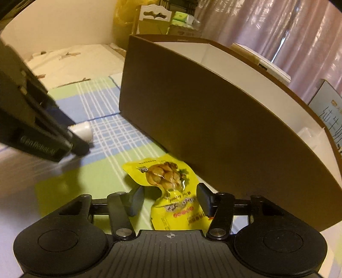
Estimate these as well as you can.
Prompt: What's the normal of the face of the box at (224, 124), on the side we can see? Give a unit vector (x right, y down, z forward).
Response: (-0.57, 0.47, -0.68)

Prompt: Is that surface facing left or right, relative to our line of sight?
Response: Left

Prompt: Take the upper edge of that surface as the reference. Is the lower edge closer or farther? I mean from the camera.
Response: Farther

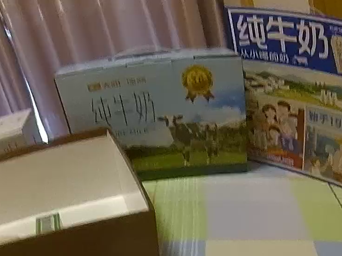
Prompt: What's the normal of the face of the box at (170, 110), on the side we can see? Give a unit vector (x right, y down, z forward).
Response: (0.13, 0.32, -0.94)

